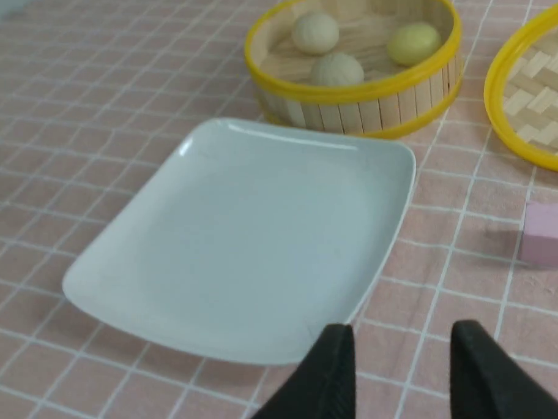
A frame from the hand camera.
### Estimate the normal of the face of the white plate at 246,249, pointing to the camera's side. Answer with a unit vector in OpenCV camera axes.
(-0.25, -0.68, -0.69)

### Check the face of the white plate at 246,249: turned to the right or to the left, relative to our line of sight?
To the left.

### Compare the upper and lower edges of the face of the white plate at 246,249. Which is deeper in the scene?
The upper edge.

